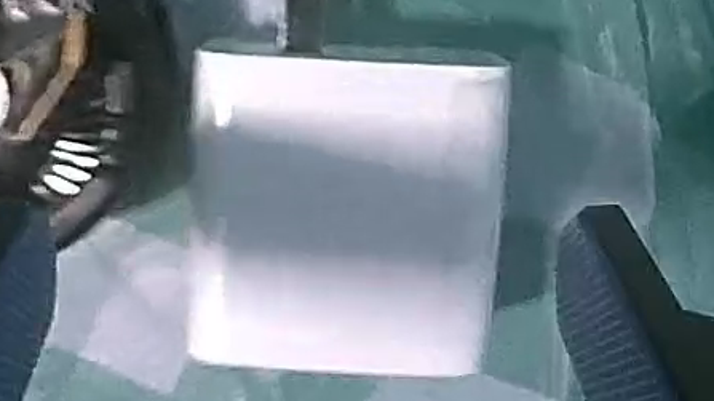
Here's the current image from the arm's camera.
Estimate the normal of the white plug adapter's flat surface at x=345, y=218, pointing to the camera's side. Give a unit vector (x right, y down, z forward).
x=0.00, y=0.25, z=-0.97
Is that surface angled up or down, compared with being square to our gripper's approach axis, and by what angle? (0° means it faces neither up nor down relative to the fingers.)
up by 13°
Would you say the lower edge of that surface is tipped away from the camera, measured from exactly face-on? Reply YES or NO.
YES
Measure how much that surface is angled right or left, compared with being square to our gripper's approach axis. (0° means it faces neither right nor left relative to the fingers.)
left by 4°
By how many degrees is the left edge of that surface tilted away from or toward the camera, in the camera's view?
away by 1°
